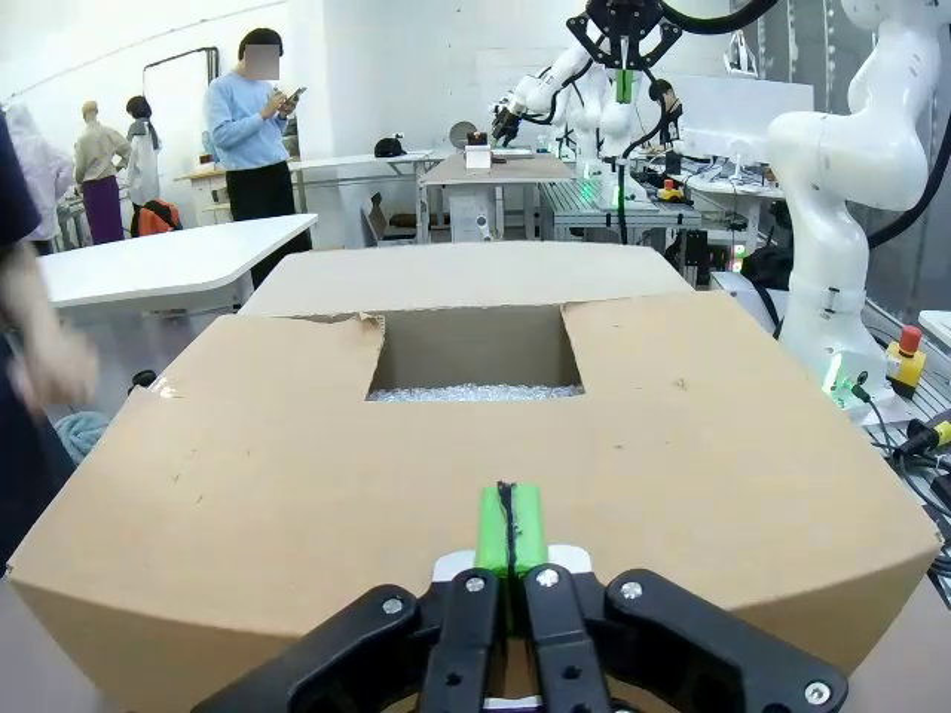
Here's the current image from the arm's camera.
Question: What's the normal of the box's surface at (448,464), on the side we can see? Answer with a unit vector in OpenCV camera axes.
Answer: (-0.04, -0.89, -0.45)

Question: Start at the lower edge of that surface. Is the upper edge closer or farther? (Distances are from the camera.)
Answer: farther

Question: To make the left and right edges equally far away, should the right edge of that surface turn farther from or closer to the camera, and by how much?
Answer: turn it farther from the camera by 6 degrees

